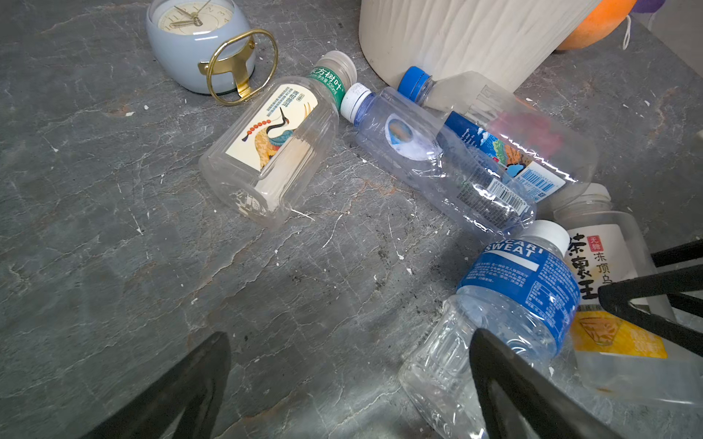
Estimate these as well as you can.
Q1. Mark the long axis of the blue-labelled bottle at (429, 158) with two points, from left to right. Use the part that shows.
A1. (346, 92) and (522, 231)

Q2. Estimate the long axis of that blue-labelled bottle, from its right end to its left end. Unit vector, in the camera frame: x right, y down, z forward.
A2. [-0.75, -0.64, 0.16]

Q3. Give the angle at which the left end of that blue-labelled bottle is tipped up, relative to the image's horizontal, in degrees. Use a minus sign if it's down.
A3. 38

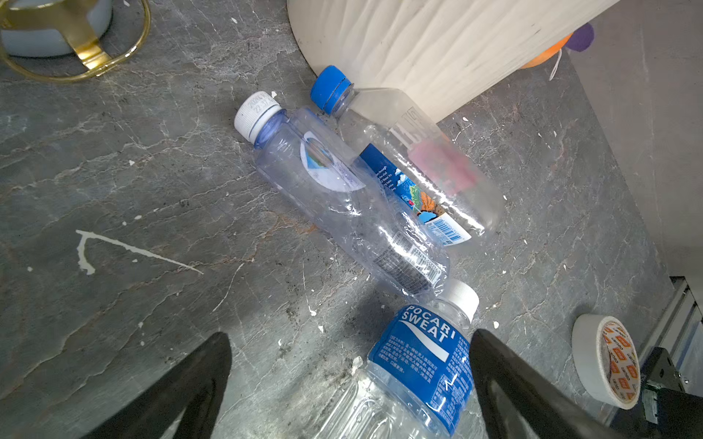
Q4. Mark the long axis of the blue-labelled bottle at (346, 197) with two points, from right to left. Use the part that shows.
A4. (441, 290) and (246, 99)

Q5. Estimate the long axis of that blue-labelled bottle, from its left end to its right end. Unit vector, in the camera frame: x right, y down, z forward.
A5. [0.74, 0.66, 0.14]

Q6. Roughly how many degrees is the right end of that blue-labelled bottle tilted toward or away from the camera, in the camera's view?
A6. 5 degrees away

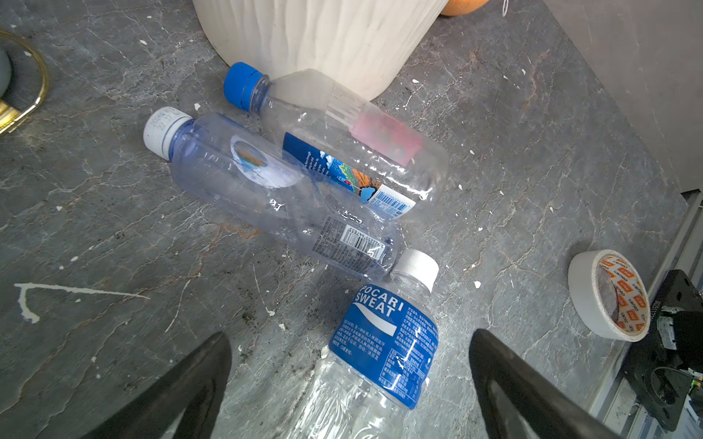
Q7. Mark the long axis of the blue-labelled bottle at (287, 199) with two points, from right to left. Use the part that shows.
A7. (391, 266) and (153, 112)

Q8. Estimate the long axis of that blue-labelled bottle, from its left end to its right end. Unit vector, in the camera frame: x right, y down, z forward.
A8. [0.85, 0.52, 0.12]

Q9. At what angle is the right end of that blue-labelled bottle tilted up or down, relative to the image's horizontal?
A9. 33 degrees down

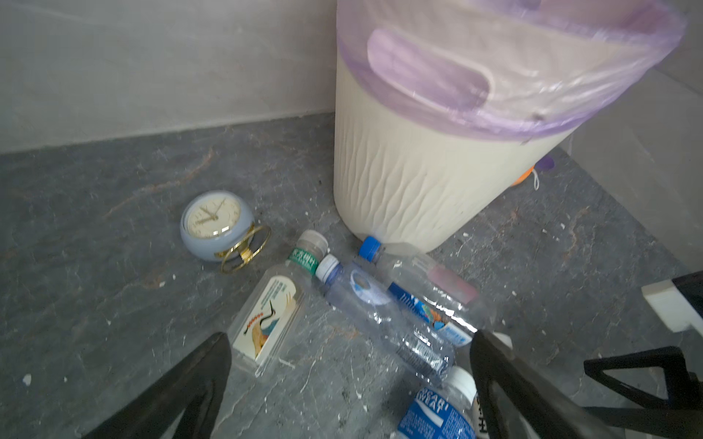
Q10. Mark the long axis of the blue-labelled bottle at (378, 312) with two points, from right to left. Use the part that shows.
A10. (447, 374) and (321, 261)

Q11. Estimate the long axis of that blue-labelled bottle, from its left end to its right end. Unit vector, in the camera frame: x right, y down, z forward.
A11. [0.77, 0.58, -0.27]

